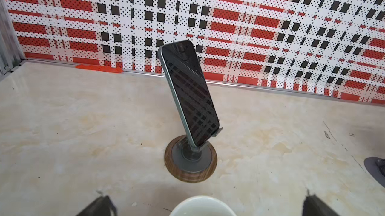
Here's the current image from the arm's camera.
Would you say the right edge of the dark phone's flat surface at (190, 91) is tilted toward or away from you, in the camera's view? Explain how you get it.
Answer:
Normal (right, down, forward): (0.72, -0.12, -0.69)
Result: Away from me.
